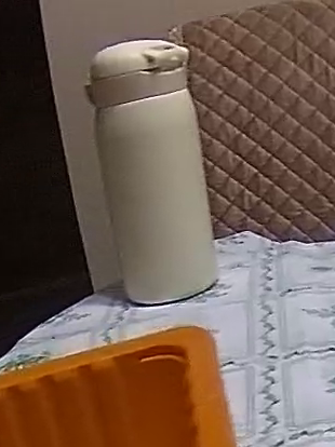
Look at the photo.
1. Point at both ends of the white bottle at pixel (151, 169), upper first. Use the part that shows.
(135, 38) and (172, 303)
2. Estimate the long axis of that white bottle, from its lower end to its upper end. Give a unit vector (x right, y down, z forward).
(-0.17, -0.95, -0.25)
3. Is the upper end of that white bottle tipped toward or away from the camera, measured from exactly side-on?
toward
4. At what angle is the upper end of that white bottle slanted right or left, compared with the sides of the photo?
8 degrees left
